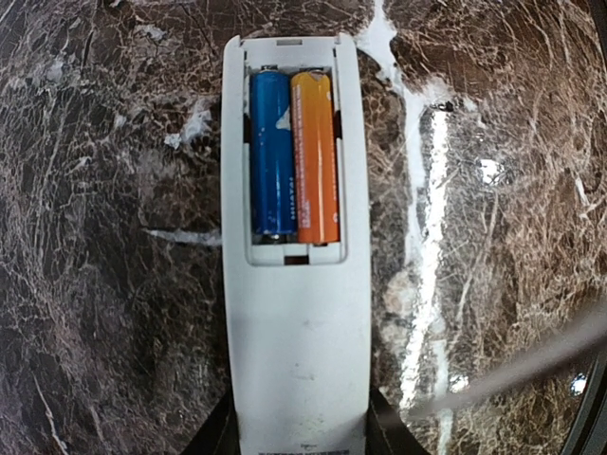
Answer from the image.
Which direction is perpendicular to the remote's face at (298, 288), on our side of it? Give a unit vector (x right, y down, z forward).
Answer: x=0.02, y=-0.04, z=-1.00
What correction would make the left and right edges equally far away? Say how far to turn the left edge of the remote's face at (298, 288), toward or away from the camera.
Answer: 0 degrees
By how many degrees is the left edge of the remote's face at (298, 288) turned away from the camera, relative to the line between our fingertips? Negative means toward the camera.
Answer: -1
